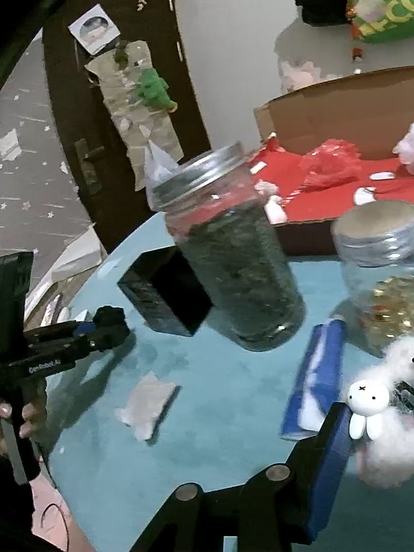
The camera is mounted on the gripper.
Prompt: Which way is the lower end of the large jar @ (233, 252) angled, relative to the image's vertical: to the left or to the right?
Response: right

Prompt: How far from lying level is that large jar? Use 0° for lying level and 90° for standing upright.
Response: 88°

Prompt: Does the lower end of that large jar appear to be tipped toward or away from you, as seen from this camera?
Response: away

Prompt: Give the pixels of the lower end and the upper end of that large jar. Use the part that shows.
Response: (281, 343) and (195, 158)

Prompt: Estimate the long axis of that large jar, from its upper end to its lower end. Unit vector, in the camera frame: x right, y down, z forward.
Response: x=0.48, y=0.79, z=0.38

